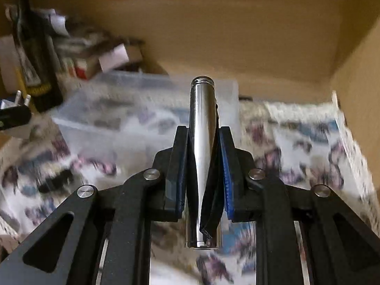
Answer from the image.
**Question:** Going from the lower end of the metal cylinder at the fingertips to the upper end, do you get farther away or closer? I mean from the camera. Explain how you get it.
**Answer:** Ends: upper (x=206, y=76); lower (x=196, y=248)
Axis, lower to upper (right, down, forward): [0.08, -0.89, 0.44]
Result: farther away

